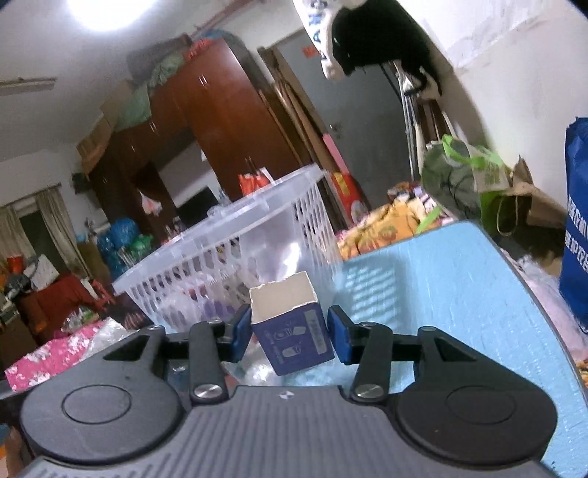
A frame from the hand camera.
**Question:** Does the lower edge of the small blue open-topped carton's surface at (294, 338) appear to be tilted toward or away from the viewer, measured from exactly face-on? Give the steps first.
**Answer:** Normal (right, down, forward): [0.04, 0.08, -1.00]
Result: away from the viewer

